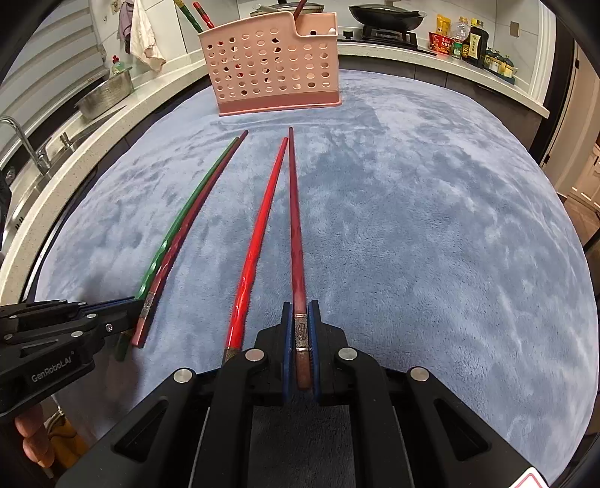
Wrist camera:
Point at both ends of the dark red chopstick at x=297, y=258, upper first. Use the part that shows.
x=290, y=127 and x=304, y=389

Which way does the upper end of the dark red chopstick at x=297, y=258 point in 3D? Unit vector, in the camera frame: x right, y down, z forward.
(-0.05, -0.80, 0.60)

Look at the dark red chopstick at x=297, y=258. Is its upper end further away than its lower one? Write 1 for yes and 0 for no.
1

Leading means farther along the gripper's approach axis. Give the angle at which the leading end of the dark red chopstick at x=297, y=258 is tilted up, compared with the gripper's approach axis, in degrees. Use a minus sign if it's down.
41

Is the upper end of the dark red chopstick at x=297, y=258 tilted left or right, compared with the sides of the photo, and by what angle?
left by 3°

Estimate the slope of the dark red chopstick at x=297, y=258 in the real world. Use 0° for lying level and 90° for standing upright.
2°

